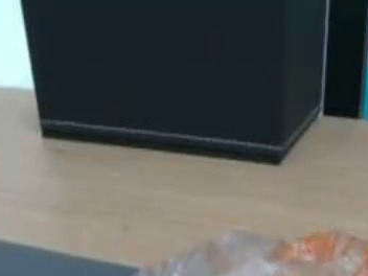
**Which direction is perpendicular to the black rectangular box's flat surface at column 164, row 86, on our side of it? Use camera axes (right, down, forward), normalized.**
[-0.43, 0.28, -0.86]

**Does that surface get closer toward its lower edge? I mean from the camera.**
No

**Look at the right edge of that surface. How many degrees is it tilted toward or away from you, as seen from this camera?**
Toward by 28 degrees

